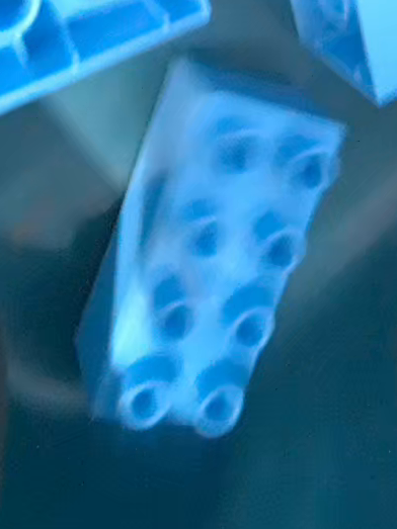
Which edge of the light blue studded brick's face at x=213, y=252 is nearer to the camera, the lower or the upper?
The upper edge
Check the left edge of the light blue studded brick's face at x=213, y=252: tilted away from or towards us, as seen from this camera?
Towards us
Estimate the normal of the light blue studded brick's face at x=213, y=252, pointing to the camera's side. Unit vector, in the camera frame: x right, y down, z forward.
(0.32, 0.56, -0.77)
